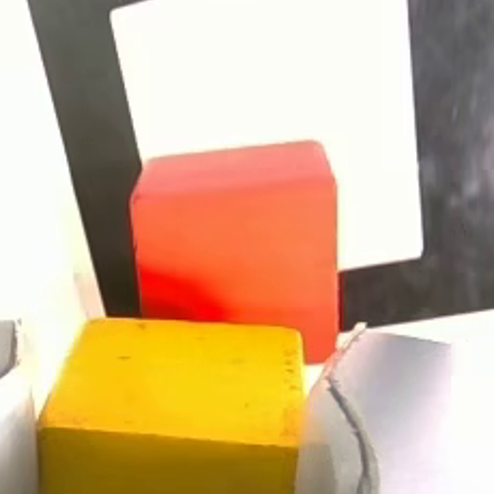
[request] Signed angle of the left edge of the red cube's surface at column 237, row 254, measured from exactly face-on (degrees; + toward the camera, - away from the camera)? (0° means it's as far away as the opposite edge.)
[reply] -1
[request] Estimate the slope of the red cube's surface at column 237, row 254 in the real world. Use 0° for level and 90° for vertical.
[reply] 3°.
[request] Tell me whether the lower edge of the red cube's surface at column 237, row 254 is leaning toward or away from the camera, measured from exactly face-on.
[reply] Away.
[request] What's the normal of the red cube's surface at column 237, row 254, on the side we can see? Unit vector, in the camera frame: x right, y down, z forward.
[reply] x=-0.01, y=0.30, z=-0.96
